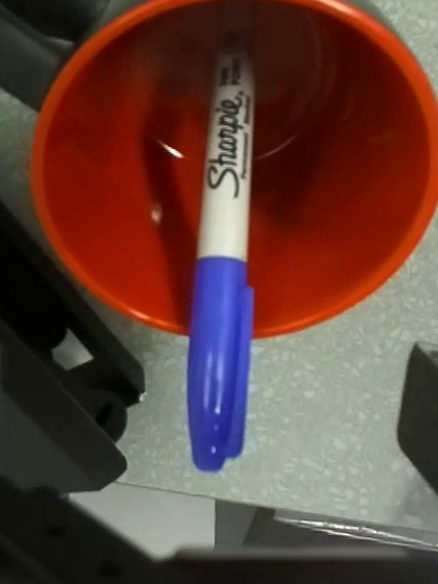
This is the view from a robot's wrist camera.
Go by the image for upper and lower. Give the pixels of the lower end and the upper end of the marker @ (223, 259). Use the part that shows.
(211, 471) and (234, 42)
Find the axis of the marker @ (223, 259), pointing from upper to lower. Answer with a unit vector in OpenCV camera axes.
[-0.05, 0.97, -0.22]
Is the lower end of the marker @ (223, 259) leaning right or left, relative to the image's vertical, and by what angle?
left by 3 degrees
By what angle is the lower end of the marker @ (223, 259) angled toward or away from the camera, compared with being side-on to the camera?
toward the camera by 16 degrees
